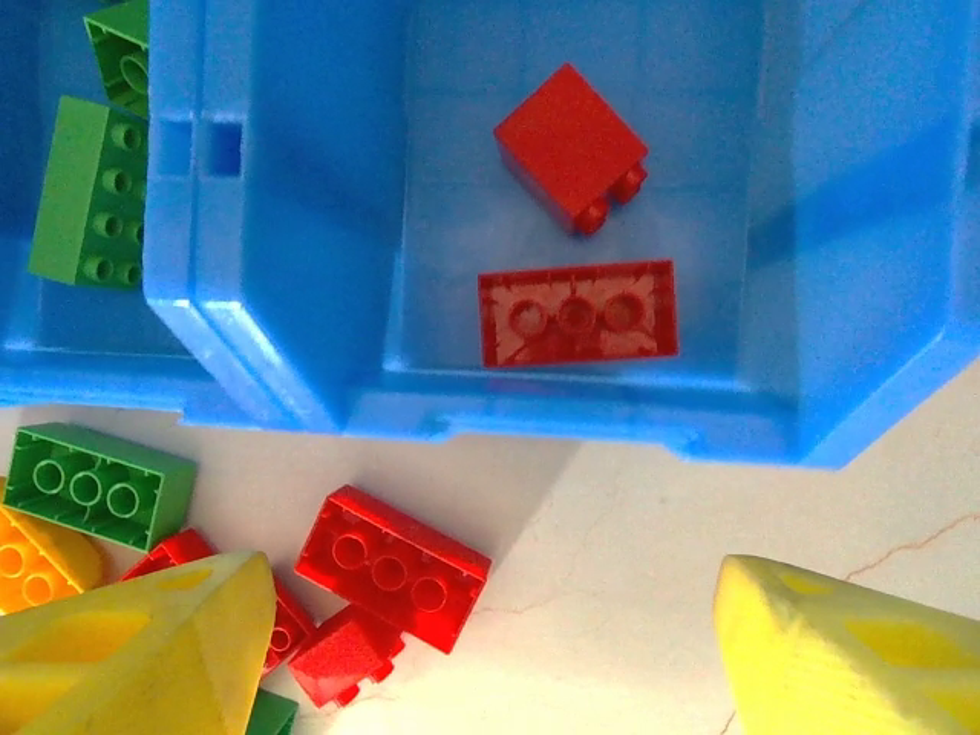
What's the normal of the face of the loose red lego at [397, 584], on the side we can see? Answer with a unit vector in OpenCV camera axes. (-0.12, -0.03, -0.99)
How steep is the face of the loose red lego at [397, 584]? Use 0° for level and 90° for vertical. 4°
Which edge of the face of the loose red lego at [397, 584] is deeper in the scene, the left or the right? left
